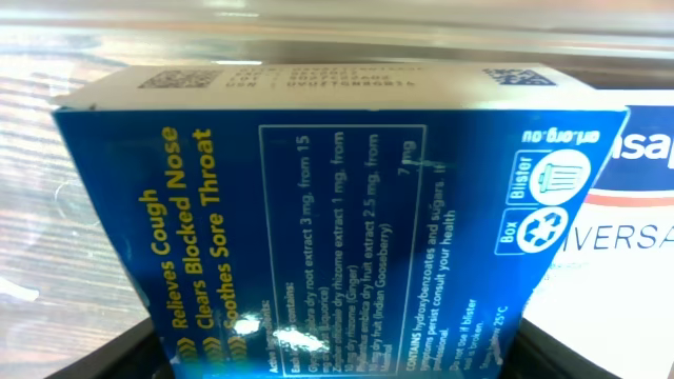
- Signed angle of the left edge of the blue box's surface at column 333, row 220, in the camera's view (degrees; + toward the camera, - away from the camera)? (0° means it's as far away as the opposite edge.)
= -1
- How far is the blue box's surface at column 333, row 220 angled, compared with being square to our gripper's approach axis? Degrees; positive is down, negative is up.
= -1
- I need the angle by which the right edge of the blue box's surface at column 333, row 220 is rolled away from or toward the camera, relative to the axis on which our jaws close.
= 0°
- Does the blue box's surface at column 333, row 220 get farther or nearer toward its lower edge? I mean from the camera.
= Farther
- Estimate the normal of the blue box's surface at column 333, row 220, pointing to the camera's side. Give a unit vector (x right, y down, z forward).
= x=0.00, y=0.41, z=-0.91
